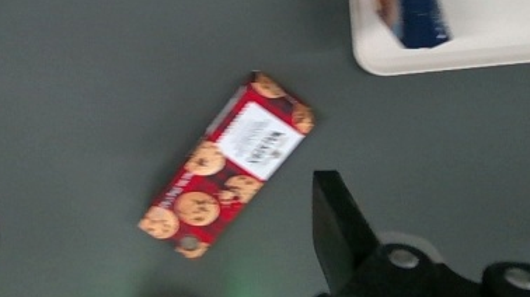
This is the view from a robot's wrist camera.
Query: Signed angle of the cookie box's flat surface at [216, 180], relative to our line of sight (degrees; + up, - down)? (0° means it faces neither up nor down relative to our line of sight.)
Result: -34
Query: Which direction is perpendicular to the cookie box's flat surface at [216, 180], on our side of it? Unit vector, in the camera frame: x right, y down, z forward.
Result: x=0.06, y=0.51, z=-0.86
